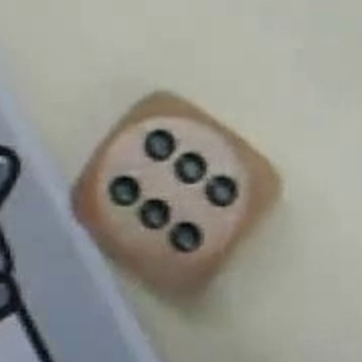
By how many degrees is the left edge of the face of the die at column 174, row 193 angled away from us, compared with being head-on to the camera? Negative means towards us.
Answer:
2
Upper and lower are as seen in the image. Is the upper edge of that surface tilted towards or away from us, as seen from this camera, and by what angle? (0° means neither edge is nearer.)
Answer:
away by 5 deg
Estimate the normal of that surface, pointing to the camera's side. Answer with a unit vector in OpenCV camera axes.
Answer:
x=-0.03, y=-0.09, z=-1.00
